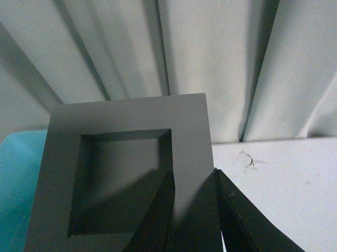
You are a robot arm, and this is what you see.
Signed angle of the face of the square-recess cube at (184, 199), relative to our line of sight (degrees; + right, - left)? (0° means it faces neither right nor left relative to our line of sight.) -1
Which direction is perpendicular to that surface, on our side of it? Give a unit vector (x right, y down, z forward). (-0.09, -0.39, -0.92)
